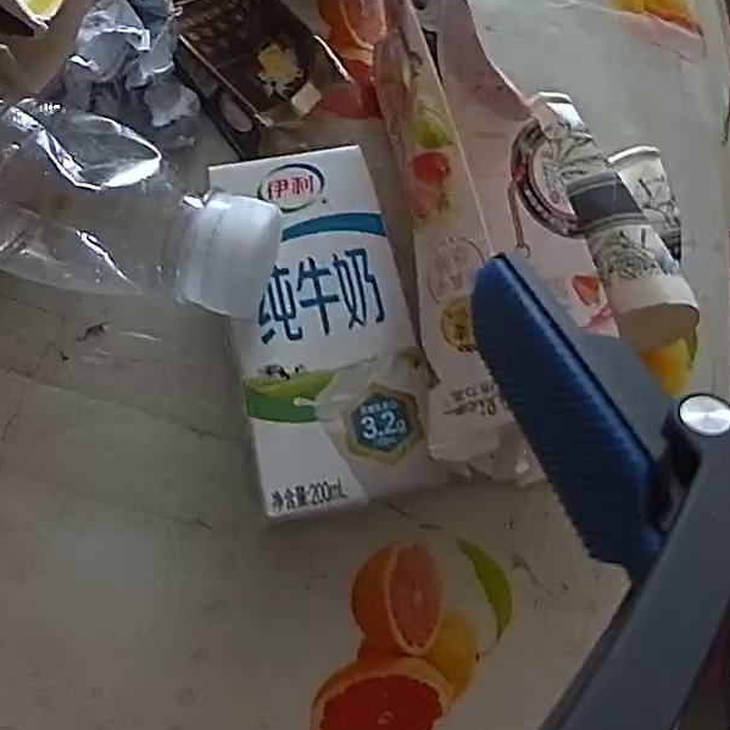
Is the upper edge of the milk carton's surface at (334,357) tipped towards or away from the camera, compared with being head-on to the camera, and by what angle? 15 degrees away
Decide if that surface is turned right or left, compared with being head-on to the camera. right
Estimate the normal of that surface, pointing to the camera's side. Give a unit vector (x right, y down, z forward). [0.21, -0.24, -0.95]
